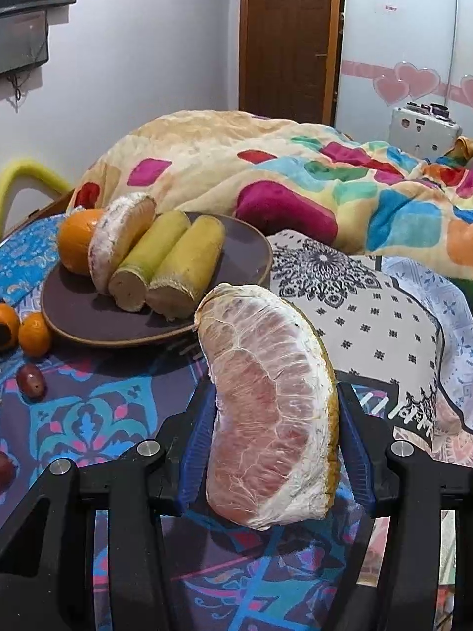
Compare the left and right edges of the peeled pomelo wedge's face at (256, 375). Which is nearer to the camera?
Right
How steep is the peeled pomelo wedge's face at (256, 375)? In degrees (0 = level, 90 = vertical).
22 degrees
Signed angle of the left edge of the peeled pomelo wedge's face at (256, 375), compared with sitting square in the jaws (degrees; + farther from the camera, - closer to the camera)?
20
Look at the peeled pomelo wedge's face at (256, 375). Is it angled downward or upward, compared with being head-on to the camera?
Up
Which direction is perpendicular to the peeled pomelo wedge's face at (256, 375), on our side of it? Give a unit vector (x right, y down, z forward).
x=-0.42, y=-0.55, z=-0.72
